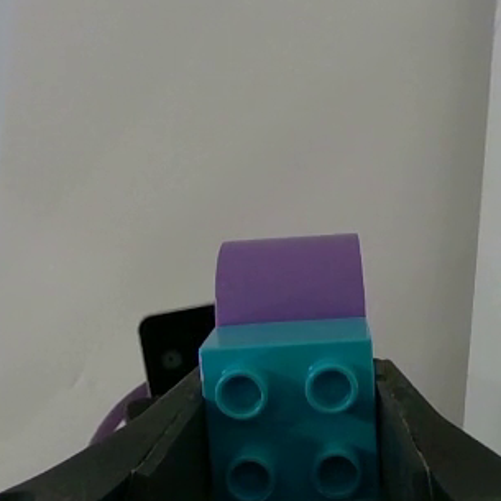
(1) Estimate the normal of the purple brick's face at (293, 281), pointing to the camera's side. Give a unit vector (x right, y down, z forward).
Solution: x=-0.05, y=-0.57, z=-0.82
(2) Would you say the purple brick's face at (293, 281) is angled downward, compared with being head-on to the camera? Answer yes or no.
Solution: no
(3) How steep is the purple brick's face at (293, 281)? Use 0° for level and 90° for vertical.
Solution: 86 deg
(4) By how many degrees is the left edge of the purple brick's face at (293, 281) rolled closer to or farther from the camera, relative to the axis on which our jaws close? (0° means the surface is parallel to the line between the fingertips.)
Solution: 3 deg closer to the camera
